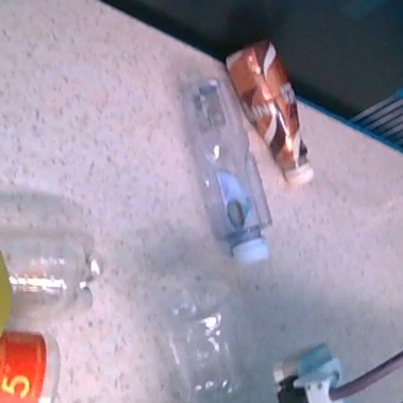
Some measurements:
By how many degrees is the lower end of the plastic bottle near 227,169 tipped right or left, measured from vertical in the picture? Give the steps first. Ends: lower 251,263; upper 205,79
Result: right by 14°
